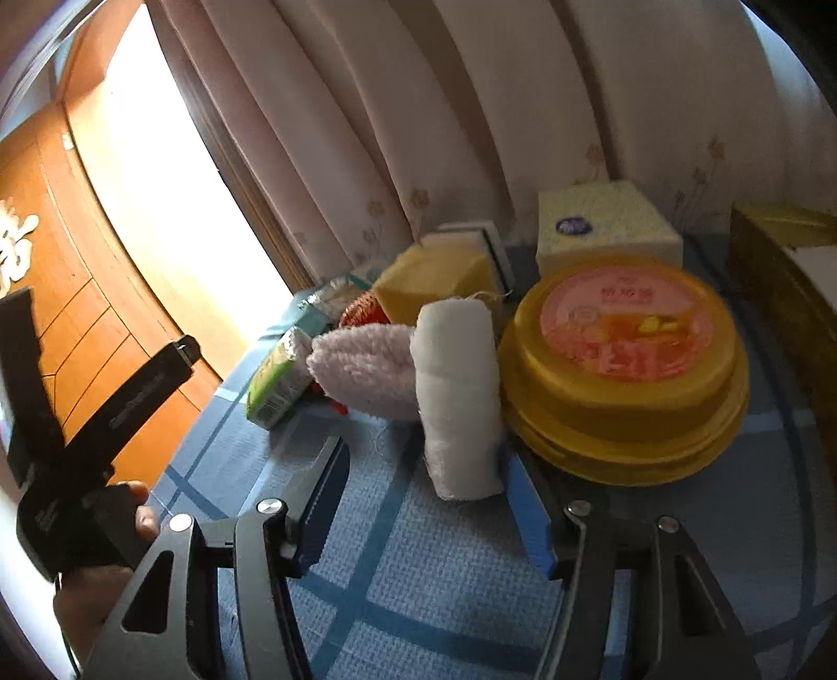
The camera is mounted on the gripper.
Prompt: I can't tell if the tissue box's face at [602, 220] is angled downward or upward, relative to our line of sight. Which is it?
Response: Up.

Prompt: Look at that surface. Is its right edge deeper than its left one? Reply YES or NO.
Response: NO

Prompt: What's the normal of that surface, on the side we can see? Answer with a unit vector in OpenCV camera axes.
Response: [-0.38, -0.72, -0.58]

